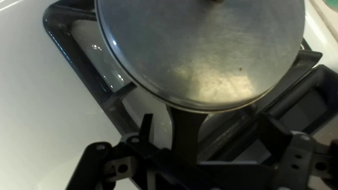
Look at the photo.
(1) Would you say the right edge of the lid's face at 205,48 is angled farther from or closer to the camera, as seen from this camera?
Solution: farther from the camera
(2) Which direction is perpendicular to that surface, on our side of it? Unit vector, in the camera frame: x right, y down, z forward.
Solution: [0.16, -0.02, -0.99]
